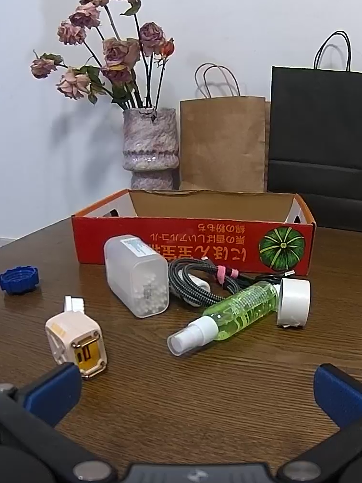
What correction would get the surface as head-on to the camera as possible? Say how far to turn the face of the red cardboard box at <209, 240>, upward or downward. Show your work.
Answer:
Normal (right, down, forward): (-0.20, 0.35, -0.92)
Result: turn it 20° up
